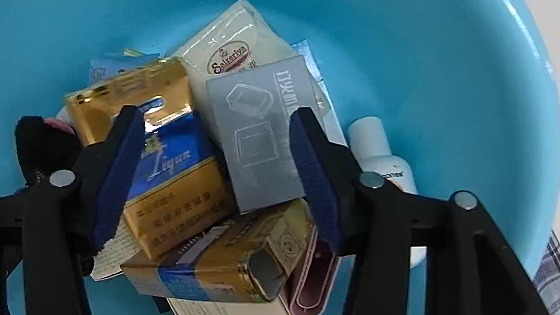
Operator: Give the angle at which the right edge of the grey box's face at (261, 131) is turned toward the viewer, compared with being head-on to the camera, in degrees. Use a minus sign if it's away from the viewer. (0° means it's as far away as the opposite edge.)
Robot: -1
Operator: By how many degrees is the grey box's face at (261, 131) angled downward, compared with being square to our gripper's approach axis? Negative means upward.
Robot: -34
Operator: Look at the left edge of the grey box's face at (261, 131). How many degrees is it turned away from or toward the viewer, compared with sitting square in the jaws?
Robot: 7° away.
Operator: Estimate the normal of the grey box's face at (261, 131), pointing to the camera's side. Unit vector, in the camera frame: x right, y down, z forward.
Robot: (0.07, 0.06, -1.00)
